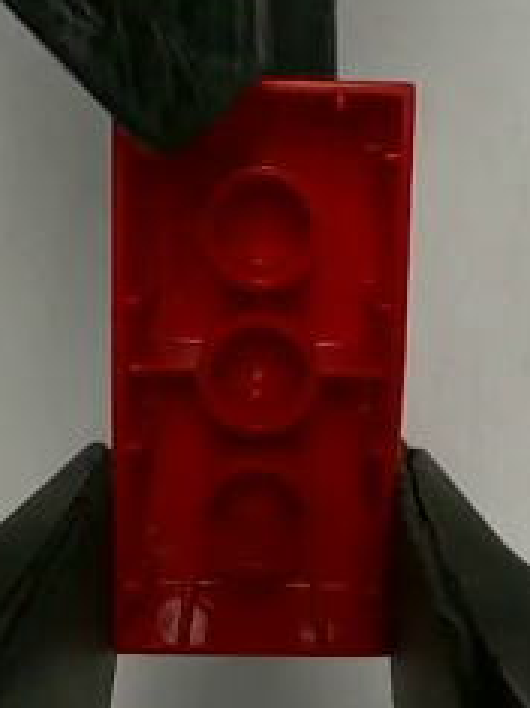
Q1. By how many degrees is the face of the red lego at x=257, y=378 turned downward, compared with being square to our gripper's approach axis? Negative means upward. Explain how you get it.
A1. Normal (right, down, forward): x=0.04, y=0.13, z=-0.99
Fingers: x=0.03, y=-0.78, z=0.63
Result: -44

